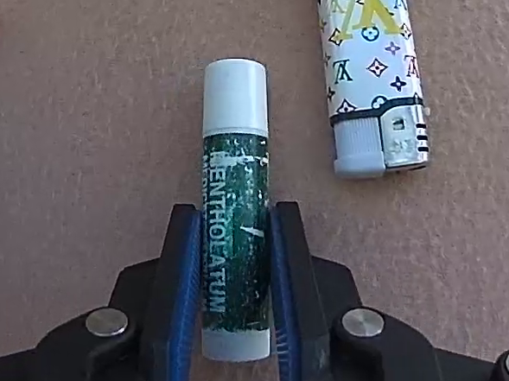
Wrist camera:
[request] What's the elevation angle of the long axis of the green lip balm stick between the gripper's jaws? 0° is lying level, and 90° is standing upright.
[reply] 0°
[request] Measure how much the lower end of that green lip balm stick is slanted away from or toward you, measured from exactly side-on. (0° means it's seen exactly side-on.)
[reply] 6° toward
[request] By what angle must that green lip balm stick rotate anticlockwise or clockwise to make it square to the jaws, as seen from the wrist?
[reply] turn it 1° clockwise
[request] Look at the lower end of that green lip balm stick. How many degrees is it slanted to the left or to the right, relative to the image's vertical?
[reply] 1° right
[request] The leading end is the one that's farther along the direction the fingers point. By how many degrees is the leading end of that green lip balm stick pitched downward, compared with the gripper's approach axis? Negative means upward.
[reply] -56
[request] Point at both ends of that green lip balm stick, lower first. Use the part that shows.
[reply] (235, 363) and (232, 58)
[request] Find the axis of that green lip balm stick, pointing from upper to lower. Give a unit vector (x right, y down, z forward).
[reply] (0.02, 0.99, -0.13)
